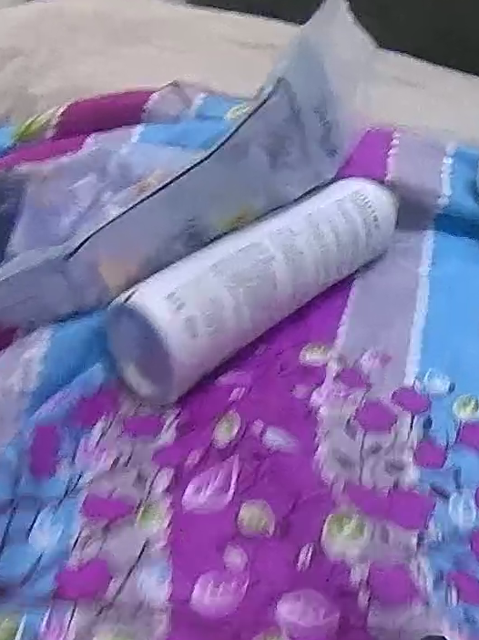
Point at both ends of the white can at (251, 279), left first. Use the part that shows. (116, 369) and (395, 201)
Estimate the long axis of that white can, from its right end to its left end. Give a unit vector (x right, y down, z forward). [-0.68, 0.42, -0.61]
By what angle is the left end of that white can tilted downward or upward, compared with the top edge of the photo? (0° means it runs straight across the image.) Down by 31°
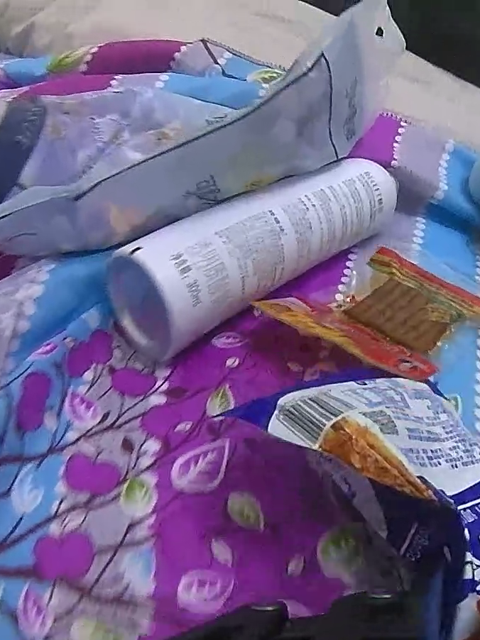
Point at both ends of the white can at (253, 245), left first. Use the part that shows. (121, 327) and (392, 177)
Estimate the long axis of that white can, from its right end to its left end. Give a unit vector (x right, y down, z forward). [-0.68, 0.46, -0.57]
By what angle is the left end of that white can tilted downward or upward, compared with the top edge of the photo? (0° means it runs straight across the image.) Down by 29°
